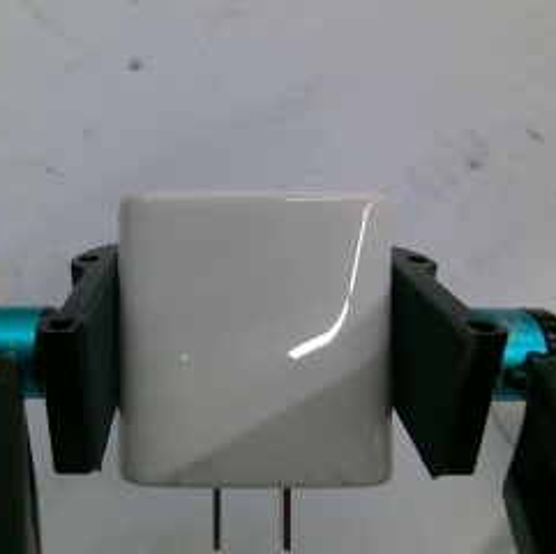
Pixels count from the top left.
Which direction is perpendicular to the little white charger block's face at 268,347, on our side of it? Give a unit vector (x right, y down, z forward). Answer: x=0.12, y=-0.02, z=-0.99
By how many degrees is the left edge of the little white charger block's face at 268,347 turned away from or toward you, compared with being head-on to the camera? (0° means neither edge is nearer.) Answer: toward me by 6 degrees
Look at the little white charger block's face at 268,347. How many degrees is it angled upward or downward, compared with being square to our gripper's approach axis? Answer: upward by 19 degrees
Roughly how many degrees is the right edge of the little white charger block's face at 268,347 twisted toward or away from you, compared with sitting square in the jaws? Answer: toward me by 2 degrees
